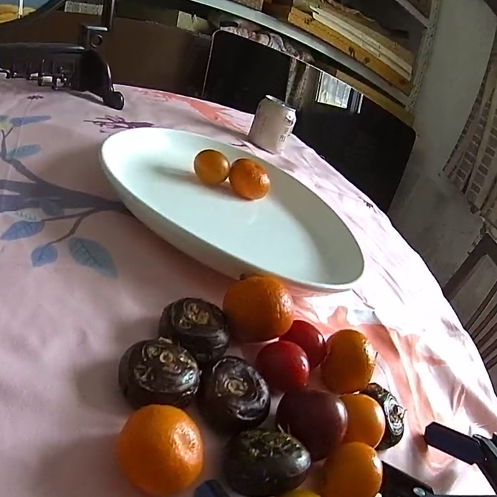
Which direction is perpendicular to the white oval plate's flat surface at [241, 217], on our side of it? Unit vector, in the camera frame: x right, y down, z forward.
[0.43, -0.77, -0.48]
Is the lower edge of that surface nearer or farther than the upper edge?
Nearer
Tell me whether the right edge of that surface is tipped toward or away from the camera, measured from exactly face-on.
Away
